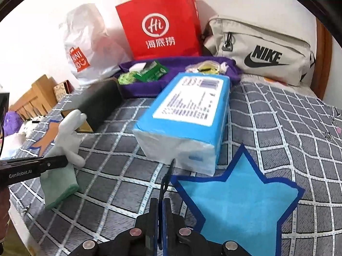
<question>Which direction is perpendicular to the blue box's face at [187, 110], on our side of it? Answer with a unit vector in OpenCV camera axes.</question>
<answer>[-0.16, -0.73, -0.66]</answer>
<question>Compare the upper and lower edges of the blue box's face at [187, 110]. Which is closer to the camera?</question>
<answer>Lower</answer>
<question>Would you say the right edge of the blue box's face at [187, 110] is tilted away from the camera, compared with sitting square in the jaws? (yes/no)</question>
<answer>No</answer>
